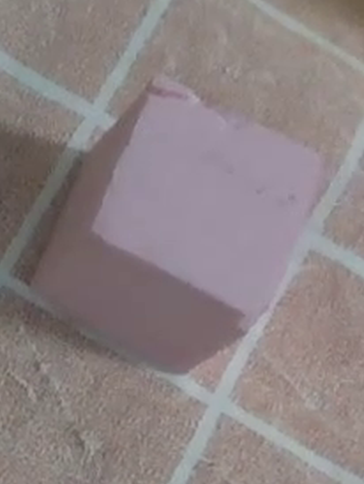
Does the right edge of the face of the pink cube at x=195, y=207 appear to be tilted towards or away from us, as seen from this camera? Away from us
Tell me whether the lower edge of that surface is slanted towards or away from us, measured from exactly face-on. Towards us
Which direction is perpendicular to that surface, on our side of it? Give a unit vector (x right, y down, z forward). x=0.39, y=-0.35, z=-0.85
